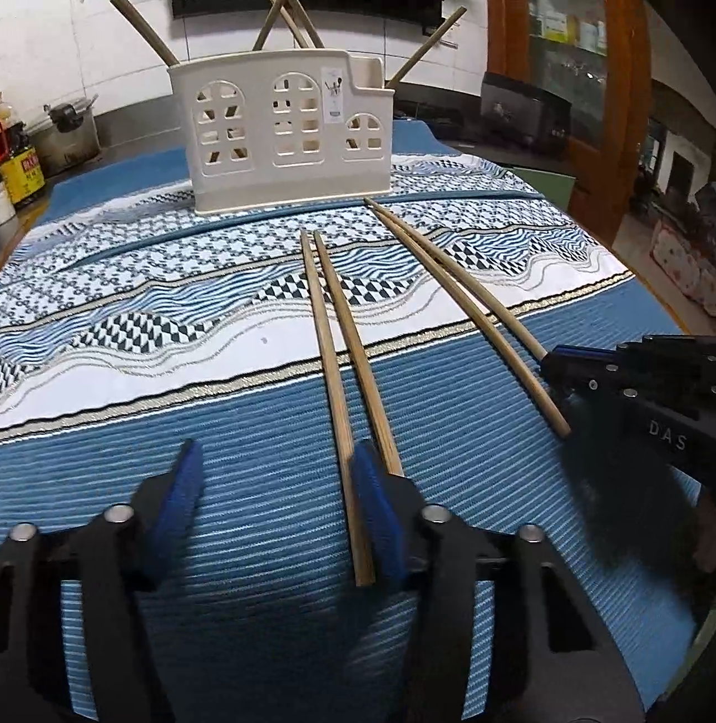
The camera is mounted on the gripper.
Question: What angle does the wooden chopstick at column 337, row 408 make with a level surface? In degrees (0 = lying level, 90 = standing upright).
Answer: 0°.

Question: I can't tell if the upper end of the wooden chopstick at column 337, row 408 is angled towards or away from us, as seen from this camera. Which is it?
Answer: Away.

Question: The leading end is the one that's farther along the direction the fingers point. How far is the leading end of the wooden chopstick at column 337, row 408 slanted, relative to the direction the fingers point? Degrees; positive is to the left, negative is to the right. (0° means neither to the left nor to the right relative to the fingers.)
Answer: 3

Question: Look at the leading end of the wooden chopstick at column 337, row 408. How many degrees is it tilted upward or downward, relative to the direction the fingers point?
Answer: 35° up.

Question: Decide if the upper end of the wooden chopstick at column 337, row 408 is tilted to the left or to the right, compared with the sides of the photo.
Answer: Left.

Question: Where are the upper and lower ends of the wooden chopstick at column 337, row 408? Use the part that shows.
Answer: column 302, row 230 and column 363, row 586

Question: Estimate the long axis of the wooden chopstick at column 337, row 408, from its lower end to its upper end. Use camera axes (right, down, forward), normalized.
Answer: [-0.20, -0.77, 0.61]

